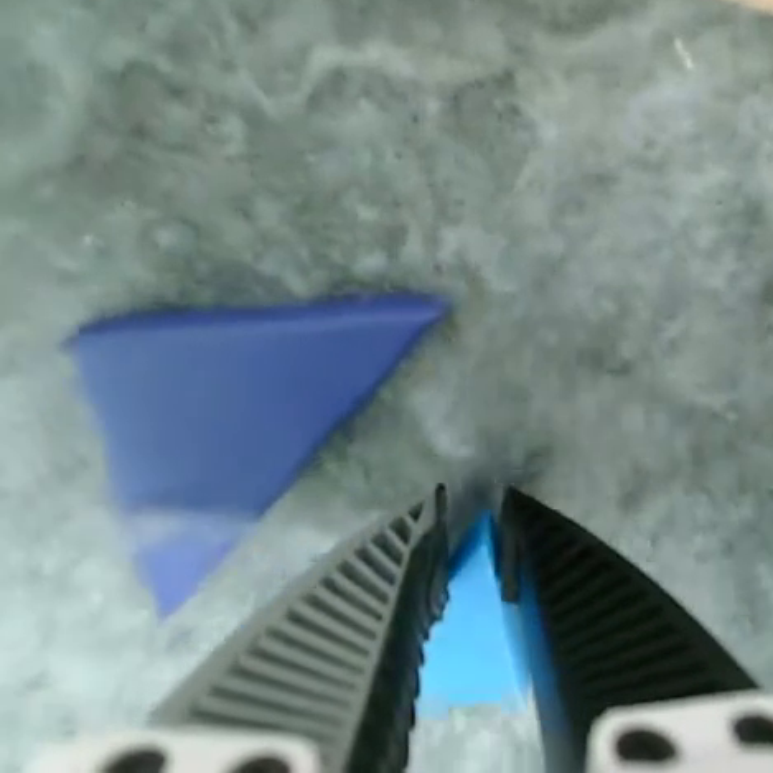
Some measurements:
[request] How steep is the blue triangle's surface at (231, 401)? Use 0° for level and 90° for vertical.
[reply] 4°
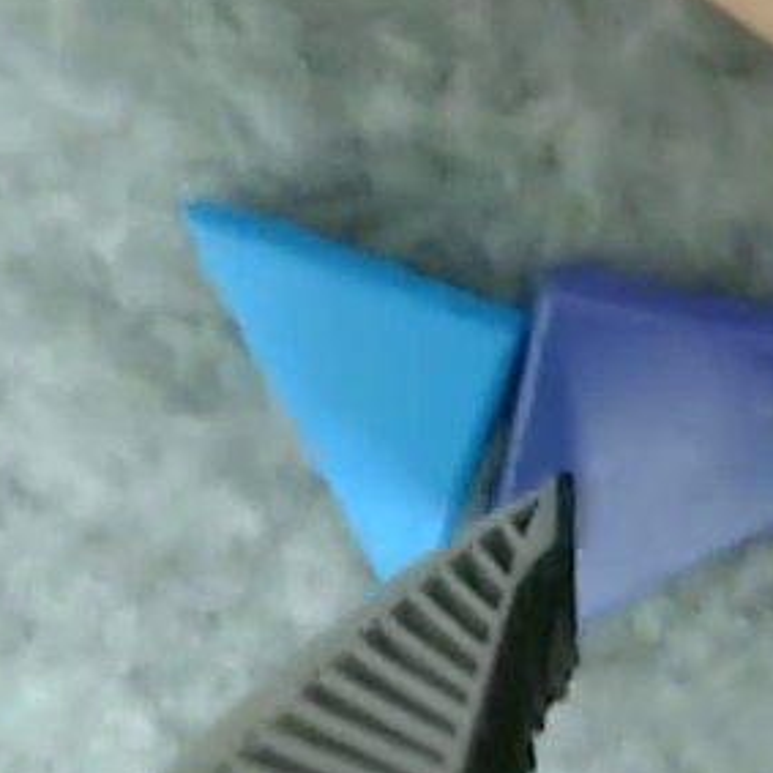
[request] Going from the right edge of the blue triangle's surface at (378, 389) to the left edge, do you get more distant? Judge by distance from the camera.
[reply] Yes
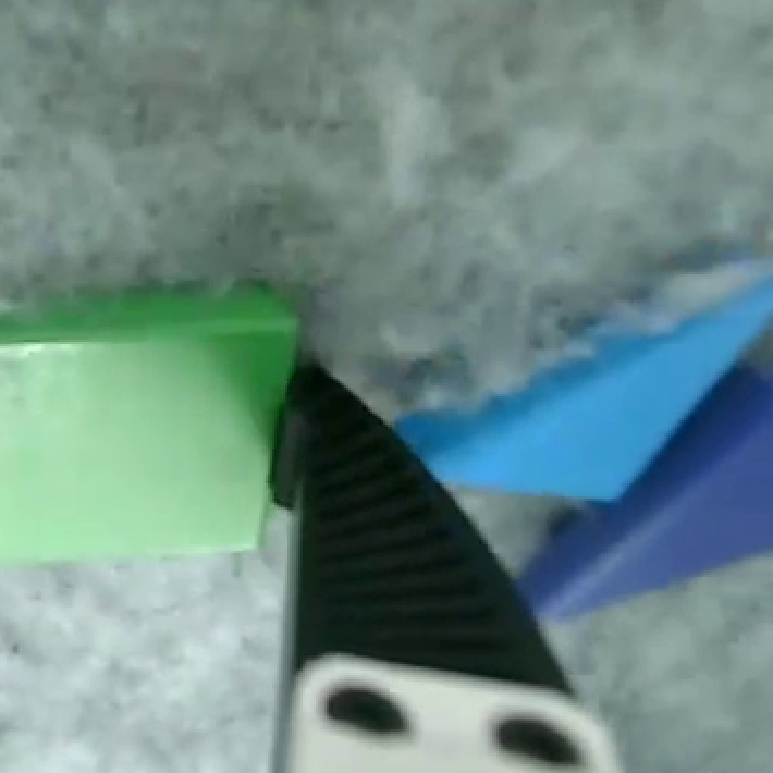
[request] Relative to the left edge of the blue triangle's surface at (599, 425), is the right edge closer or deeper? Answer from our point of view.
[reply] Deeper
